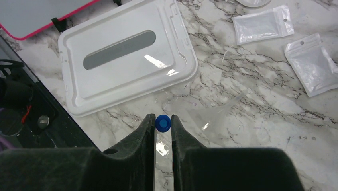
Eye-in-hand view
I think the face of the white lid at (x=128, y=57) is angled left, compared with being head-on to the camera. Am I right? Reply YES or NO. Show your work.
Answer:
Normal (right, down, forward): x=-0.23, y=-0.18, z=-0.96
Result: YES
